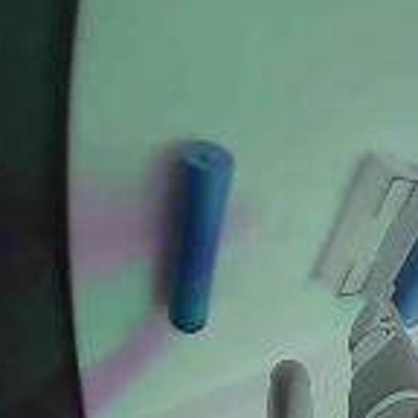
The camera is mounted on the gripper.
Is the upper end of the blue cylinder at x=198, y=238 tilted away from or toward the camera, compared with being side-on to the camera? Toward the camera.
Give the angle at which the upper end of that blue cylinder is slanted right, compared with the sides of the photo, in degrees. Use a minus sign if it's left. 7
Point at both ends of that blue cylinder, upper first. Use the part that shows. x=211, y=143 and x=189, y=332
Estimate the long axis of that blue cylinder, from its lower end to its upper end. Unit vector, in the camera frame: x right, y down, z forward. [0.14, -0.84, -0.52]
